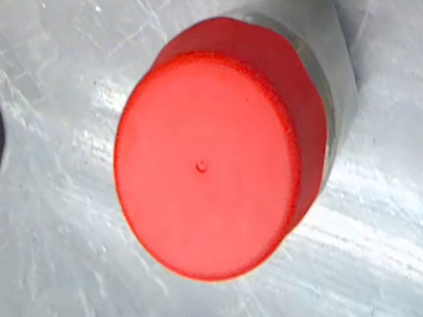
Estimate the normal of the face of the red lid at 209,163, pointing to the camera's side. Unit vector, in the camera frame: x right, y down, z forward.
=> x=-0.32, y=0.35, z=-0.88
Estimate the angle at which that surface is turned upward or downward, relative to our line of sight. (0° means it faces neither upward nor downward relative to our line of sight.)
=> down by 22 degrees
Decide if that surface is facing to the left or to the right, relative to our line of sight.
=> left
